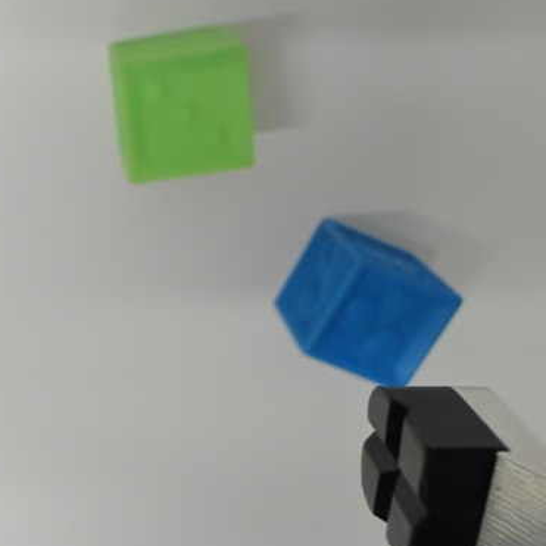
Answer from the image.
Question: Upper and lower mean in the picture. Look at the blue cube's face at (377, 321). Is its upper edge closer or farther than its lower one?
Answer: Closer

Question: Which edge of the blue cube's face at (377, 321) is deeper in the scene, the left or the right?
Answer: Right

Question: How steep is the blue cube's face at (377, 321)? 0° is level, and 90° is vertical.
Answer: 2°

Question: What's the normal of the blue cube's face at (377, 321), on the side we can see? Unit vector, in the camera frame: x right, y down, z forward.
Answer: (0.27, 0.37, -0.89)

